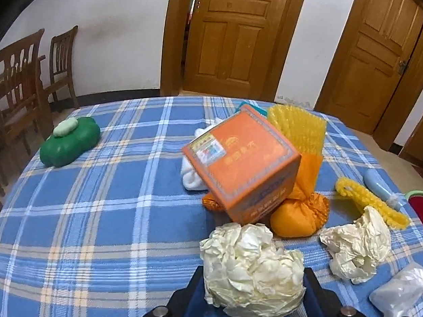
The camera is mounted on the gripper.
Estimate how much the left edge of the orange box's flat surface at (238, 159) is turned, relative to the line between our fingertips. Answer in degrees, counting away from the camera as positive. 1
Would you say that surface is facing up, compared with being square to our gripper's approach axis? Yes
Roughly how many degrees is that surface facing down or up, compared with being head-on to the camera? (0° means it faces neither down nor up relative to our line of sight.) Up by 27 degrees
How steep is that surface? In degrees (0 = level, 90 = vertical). 30 degrees
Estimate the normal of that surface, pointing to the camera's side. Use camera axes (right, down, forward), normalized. x=-0.20, y=-0.45, z=-0.87
